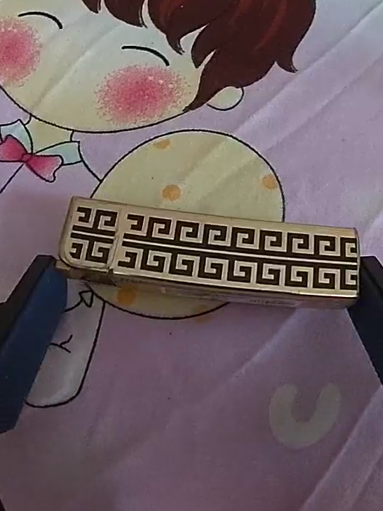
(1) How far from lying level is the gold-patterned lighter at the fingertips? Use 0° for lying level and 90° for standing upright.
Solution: 5 degrees.
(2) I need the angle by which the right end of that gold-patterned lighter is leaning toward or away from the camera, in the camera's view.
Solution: 1 degree toward the camera.
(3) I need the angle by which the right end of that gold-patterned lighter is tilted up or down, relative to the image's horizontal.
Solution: 8 degrees down.
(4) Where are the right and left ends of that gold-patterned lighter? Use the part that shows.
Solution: (360,273) and (61,232)
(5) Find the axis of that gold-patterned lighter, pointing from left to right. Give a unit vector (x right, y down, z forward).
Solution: x=0.99, y=0.14, z=-0.05
